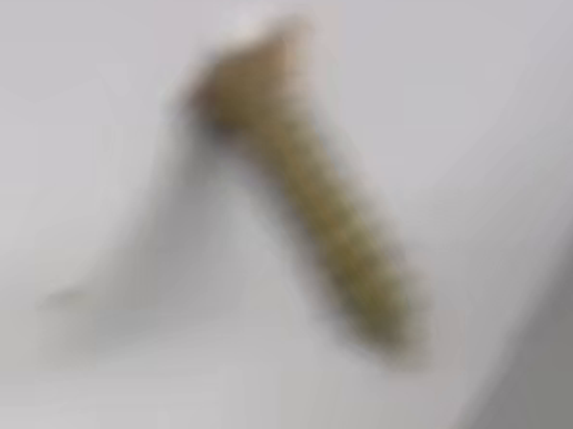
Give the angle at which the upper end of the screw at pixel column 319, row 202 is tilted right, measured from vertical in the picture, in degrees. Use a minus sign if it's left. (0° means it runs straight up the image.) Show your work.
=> Ends: upper column 226, row 46; lower column 411, row 355
Result: -31
